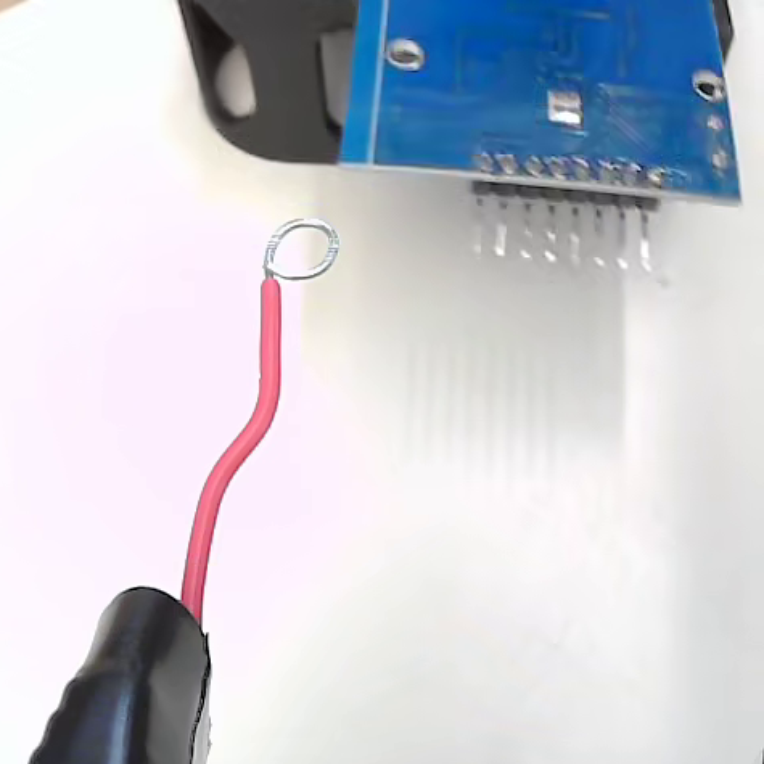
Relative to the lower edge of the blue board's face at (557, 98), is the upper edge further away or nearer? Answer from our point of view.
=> Further away.
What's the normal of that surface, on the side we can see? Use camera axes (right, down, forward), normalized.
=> (-0.01, -0.41, -0.91)
